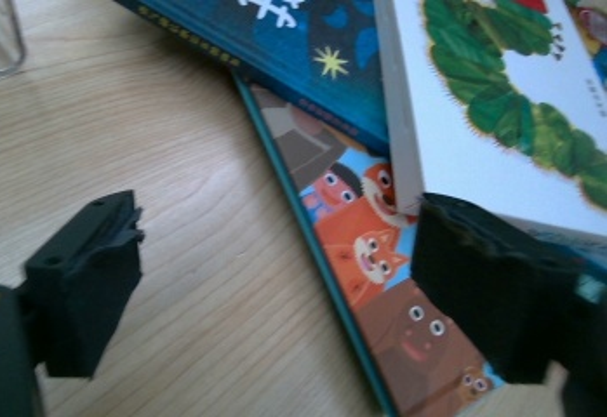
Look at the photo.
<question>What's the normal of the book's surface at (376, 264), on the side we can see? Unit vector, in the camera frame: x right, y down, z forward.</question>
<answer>x=0.42, y=-0.36, z=-0.83</answer>
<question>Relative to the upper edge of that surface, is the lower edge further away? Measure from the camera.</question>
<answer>no</answer>
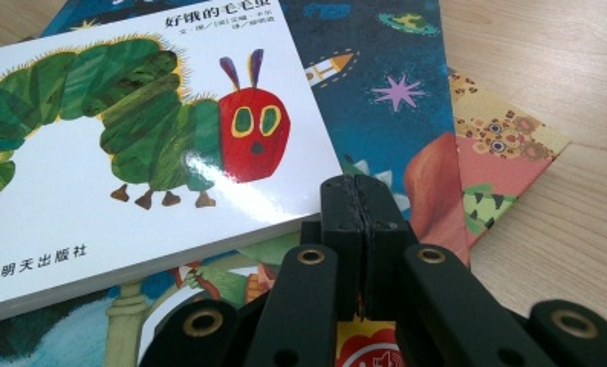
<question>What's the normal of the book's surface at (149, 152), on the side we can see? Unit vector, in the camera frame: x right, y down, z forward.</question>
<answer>x=-0.09, y=-0.47, z=-0.88</answer>
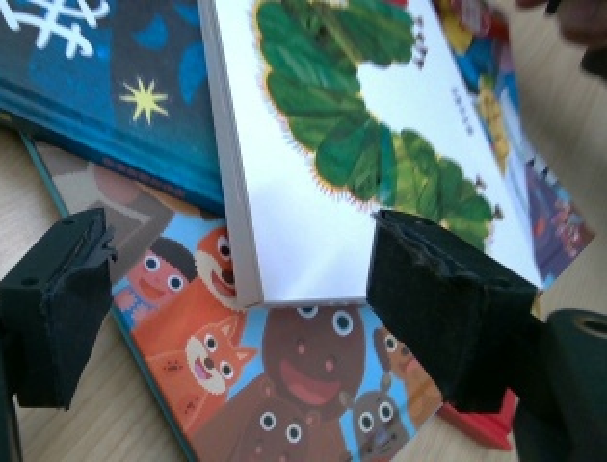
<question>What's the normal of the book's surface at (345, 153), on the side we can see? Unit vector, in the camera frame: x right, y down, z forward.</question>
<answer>x=0.57, y=-0.32, z=-0.75</answer>
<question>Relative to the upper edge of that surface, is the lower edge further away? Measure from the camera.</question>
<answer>no</answer>
